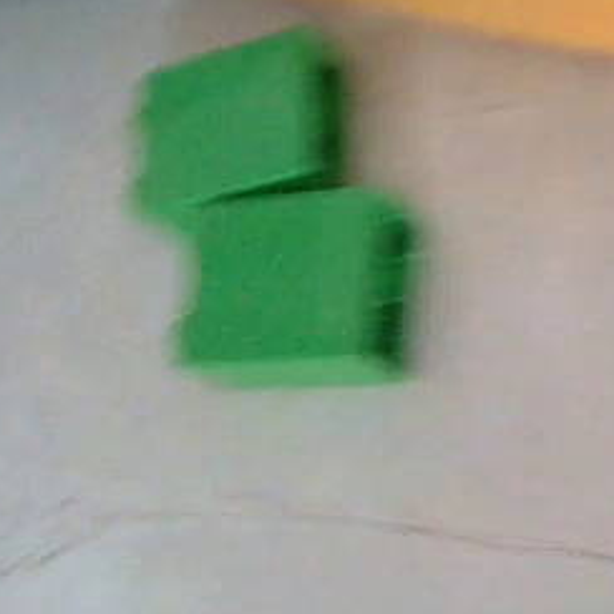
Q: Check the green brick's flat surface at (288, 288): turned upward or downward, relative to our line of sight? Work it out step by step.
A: Normal (right, down, forward): x=-0.53, y=-0.35, z=-0.78
Result: Up.
